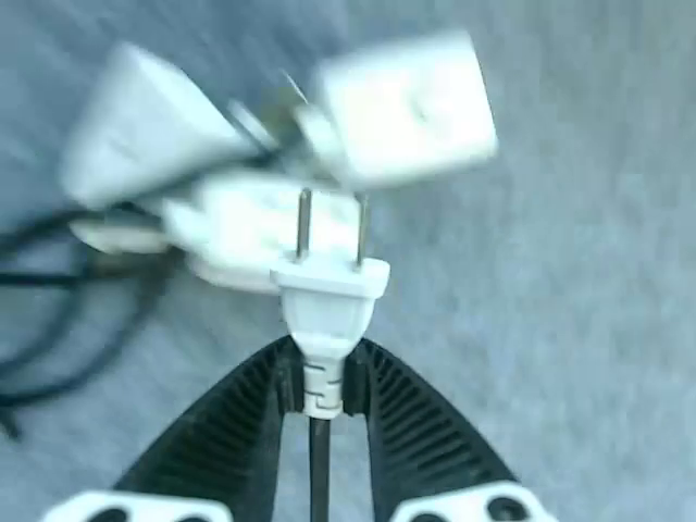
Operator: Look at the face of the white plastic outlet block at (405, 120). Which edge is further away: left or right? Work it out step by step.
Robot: Normal (right, down, forward): [0.18, 0.12, -0.98]
Result: Right
